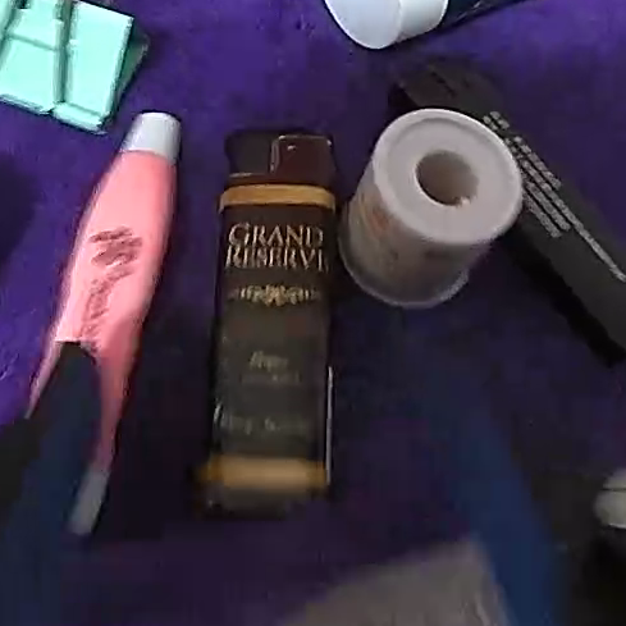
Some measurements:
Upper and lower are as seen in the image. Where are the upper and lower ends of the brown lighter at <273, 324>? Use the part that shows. <282, 131> and <263, 516>
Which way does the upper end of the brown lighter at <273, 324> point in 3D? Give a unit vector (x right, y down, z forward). (0.02, -0.93, 0.36)
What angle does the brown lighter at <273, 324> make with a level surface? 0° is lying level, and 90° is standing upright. 2°
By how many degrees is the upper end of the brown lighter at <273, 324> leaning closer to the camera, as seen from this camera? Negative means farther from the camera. -22
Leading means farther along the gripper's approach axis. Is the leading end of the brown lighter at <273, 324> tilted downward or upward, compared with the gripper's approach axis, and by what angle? 43° up
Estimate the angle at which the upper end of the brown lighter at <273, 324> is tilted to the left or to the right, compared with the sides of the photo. 3° right
